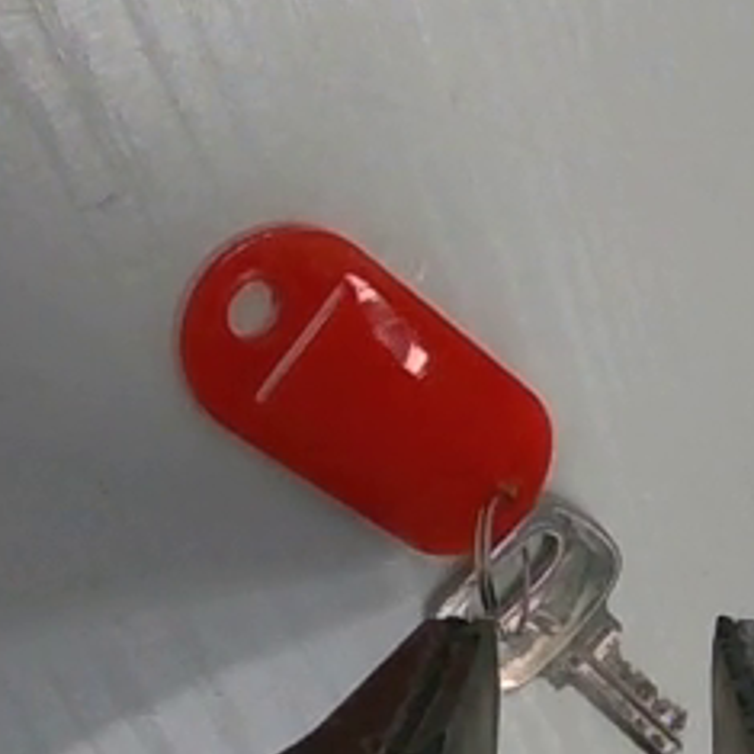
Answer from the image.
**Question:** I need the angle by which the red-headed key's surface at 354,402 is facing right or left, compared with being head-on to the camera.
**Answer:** 24 degrees right

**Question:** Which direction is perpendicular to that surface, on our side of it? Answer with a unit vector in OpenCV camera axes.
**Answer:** x=0.40, y=0.33, z=-0.86

